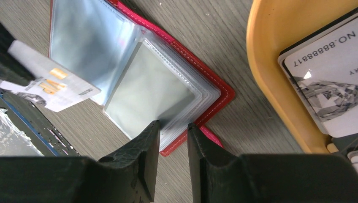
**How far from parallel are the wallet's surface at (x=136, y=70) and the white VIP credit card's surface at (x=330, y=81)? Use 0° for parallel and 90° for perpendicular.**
2 degrees.

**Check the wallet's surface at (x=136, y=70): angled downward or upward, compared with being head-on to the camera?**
Down.

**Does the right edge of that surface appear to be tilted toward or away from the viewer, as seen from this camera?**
Toward.

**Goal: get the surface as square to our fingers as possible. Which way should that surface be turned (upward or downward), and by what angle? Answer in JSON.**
{"turn": "down", "degrees": 22}

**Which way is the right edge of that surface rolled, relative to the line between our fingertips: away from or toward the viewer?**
Toward.

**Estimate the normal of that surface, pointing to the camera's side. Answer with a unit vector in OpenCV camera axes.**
x=-0.40, y=0.42, z=-0.82

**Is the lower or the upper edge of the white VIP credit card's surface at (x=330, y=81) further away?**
The lower edge.

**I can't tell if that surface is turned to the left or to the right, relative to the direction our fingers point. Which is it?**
Left.

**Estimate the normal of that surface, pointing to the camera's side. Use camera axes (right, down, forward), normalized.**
x=-0.41, y=0.44, z=-0.80

